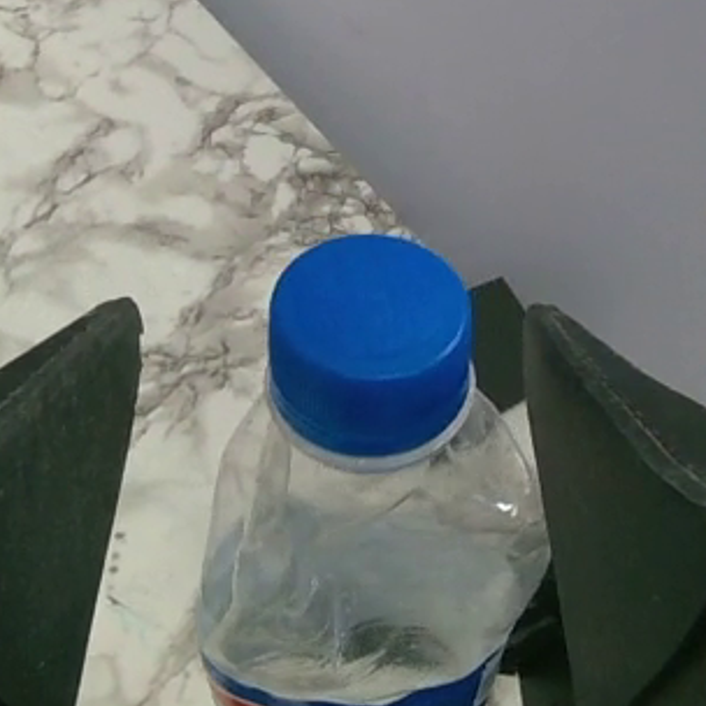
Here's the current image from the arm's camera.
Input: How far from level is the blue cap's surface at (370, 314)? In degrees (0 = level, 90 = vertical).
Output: 27°
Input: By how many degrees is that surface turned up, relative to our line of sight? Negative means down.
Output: 36
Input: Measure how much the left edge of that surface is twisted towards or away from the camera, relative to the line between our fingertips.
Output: towards by 3°
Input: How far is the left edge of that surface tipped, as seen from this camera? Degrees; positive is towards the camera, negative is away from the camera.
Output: 4
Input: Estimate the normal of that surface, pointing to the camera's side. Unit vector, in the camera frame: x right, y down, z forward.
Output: x=0.04, y=-0.55, z=-0.83
